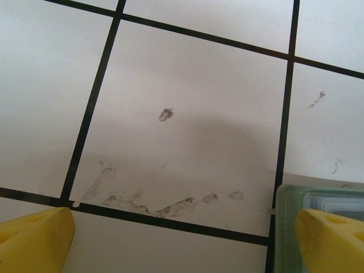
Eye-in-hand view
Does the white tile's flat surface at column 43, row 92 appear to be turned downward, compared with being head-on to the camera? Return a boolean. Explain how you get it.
Normal (right, down, forward): x=0.11, y=-0.19, z=-0.98
Result: False

